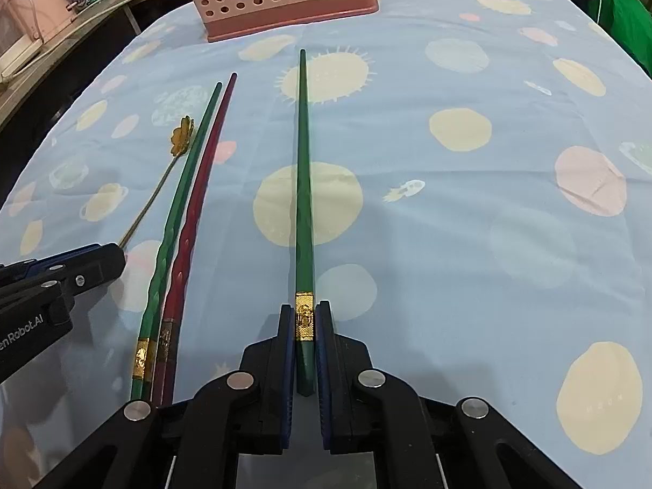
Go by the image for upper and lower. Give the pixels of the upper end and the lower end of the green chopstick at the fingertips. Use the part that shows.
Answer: <302, 49> and <305, 395>
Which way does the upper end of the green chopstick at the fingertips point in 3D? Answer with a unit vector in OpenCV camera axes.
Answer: (-0.04, -0.84, 0.54)
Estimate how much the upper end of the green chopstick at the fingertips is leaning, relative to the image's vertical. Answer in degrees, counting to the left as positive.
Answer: 1
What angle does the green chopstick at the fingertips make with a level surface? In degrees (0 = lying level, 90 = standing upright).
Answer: 2°.
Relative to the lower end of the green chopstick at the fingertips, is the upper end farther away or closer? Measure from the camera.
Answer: Farther away.
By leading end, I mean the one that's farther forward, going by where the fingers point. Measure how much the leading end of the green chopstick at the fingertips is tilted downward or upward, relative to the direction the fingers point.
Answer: 41° up.
